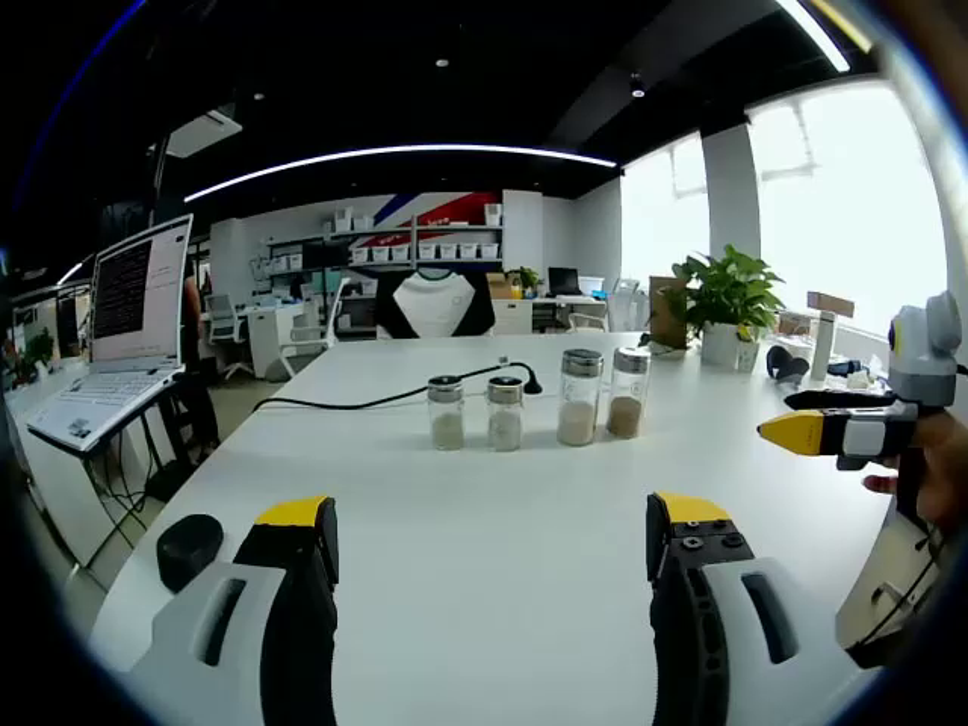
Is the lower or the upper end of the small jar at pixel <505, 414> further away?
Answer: the lower end
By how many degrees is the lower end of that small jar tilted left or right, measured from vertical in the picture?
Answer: left by 1 deg
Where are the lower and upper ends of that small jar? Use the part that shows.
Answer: <504, 451> and <506, 377>
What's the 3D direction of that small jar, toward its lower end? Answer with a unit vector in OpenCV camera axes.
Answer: x=0.00, y=0.97, z=0.23
